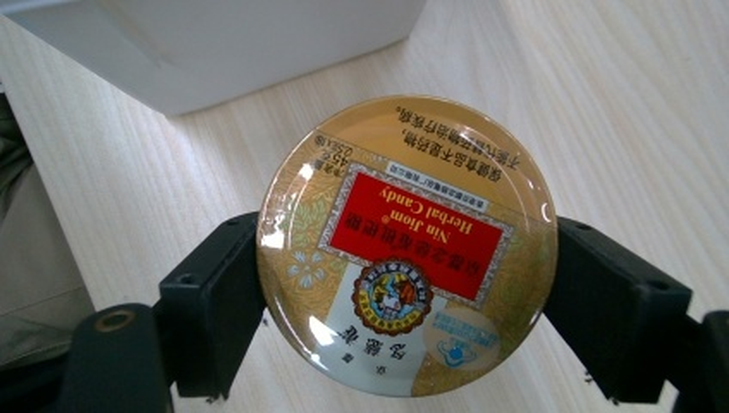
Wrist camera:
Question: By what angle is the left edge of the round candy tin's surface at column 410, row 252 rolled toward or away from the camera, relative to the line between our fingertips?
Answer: 0 degrees

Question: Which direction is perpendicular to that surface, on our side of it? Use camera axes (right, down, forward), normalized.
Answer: [0.01, 0.01, -1.00]

